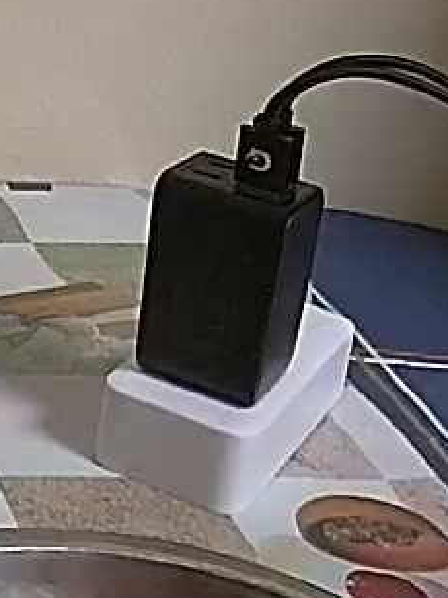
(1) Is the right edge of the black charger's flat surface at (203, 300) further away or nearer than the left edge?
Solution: Nearer
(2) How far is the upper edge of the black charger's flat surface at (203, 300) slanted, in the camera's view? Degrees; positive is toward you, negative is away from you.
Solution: 21
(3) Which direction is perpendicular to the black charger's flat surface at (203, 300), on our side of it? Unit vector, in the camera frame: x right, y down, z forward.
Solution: x=-0.32, y=0.33, z=-0.89
